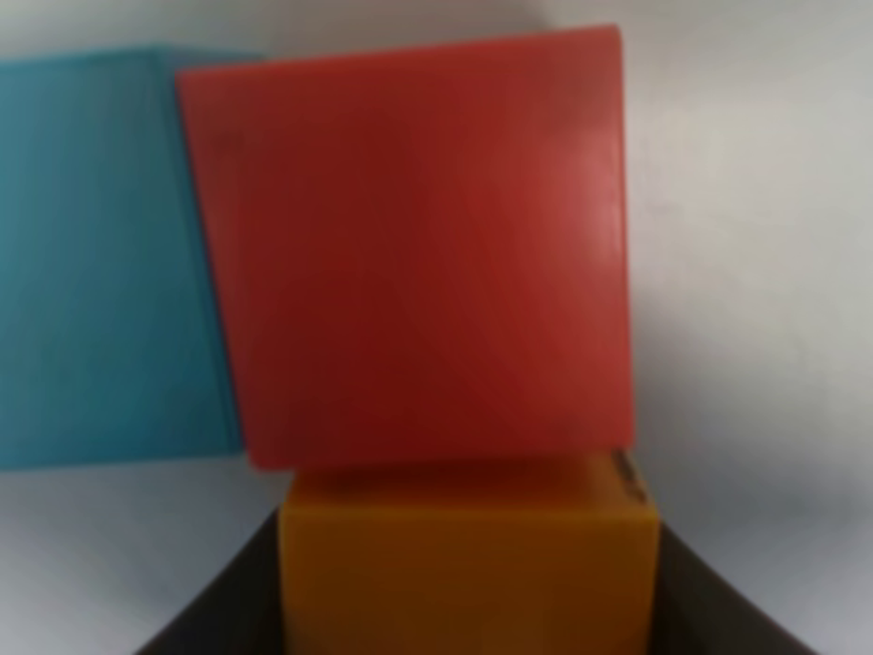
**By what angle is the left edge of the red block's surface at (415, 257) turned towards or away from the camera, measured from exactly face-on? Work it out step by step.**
Normal (right, down, forward): [-0.06, 0.30, -0.95]
Result: 5° away from the camera.

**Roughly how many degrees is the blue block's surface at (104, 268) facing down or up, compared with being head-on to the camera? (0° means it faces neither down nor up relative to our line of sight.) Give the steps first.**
Normal (right, down, forward): [-0.05, 0.26, -0.97]
Result: 12° down.

